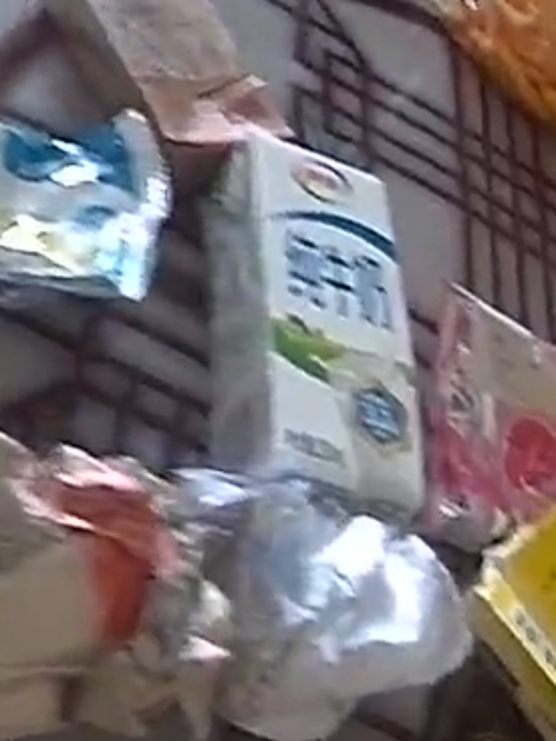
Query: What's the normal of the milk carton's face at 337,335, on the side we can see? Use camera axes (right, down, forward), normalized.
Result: (0.51, -0.53, -0.68)
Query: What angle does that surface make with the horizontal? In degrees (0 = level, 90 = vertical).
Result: 1°
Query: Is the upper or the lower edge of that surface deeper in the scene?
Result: the upper edge
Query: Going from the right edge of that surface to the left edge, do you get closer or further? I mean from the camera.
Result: closer
